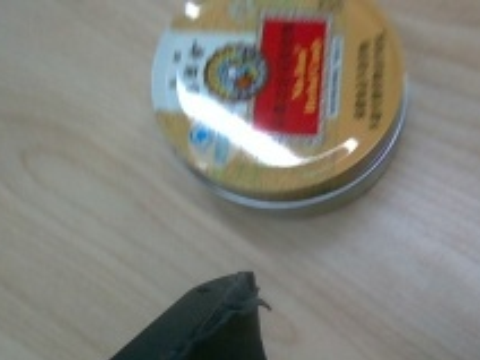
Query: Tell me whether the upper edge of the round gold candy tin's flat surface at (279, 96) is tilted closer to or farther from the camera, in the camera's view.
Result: farther
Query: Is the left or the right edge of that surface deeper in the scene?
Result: left
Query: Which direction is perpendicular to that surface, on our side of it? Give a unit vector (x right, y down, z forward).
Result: x=-0.28, y=-0.36, z=-0.89
